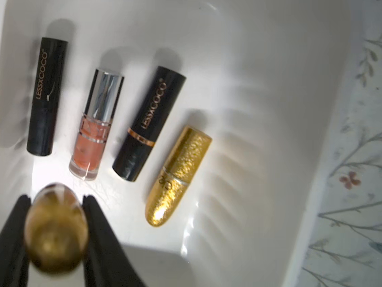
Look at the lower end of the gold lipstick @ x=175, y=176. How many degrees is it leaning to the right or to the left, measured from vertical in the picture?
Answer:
28° left
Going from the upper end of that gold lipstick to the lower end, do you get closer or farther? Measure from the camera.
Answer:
farther
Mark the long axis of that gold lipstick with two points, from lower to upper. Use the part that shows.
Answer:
x=150, y=224 and x=199, y=130
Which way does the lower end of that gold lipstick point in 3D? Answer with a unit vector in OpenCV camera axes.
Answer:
(-0.47, 0.87, 0.10)
